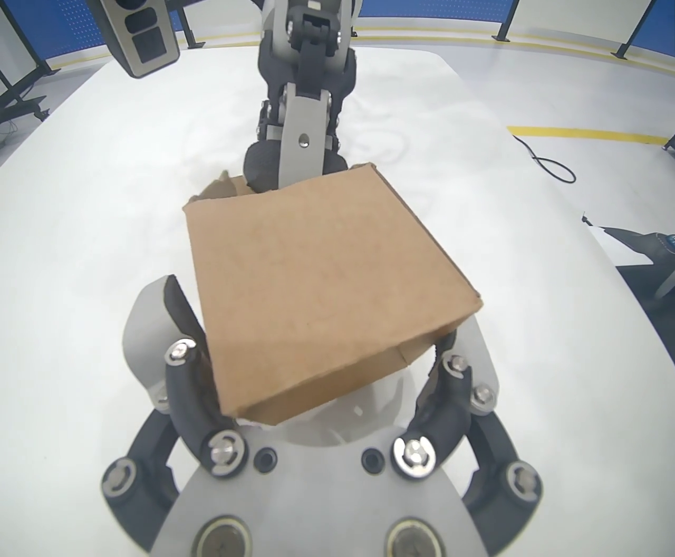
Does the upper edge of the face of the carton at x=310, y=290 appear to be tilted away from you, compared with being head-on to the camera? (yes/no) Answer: Yes.
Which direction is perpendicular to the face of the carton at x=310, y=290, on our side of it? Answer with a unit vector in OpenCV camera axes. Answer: [0.03, -0.54, -0.84]
